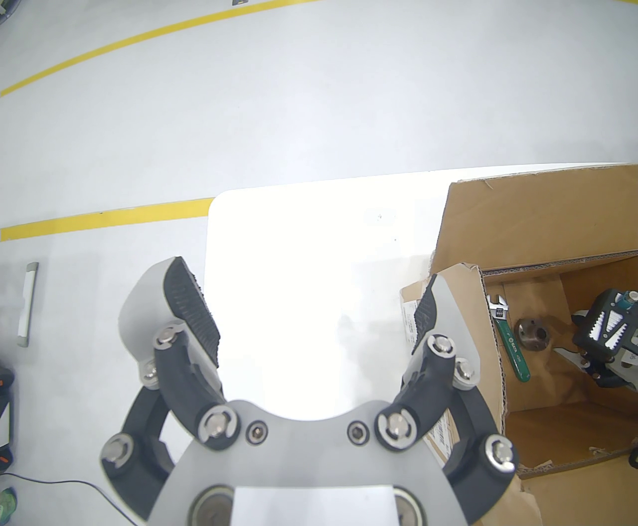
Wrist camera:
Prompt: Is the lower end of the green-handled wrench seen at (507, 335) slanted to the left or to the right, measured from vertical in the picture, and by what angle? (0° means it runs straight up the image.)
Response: 20 degrees to the right

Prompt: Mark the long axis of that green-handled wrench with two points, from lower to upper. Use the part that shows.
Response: (524, 381) and (491, 294)

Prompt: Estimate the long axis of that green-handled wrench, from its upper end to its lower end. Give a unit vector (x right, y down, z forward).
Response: x=0.24, y=0.94, z=-0.25

